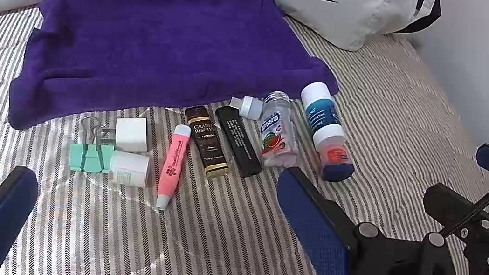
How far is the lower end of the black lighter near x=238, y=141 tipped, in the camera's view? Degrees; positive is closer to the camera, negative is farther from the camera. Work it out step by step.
Ends: lower x=252, y=176; upper x=223, y=105
Axis, upper to lower (right, down, forward): [0.36, 0.83, -0.43]
Result: 26
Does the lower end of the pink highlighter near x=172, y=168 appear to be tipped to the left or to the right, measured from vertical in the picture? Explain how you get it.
Ends: lower x=160, y=211; upper x=184, y=124
Result: left
